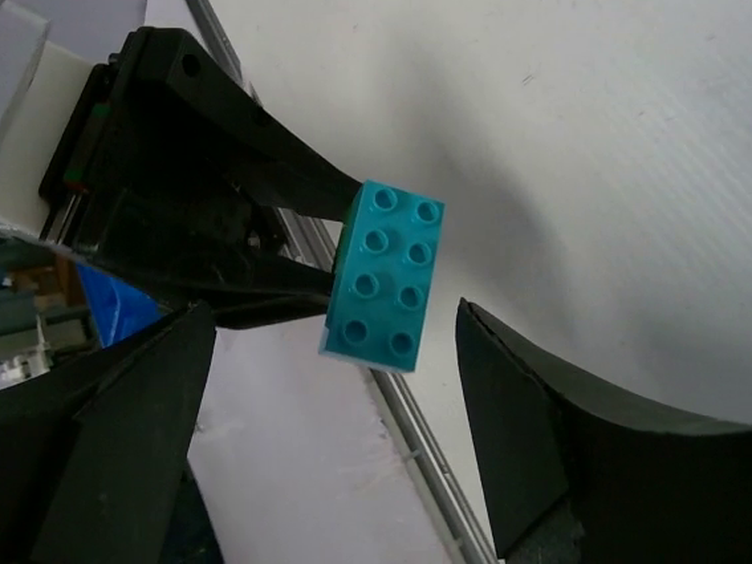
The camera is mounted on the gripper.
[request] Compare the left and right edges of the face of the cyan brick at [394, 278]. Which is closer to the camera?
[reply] The left edge
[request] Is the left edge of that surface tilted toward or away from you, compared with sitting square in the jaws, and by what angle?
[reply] Toward me by 7 degrees
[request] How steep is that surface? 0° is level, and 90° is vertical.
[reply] 65 degrees
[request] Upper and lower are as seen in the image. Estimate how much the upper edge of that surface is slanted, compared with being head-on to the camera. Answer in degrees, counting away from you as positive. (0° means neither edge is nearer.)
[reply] 11
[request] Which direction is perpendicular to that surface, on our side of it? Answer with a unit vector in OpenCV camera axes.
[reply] (0.16, -0.18, -0.97)
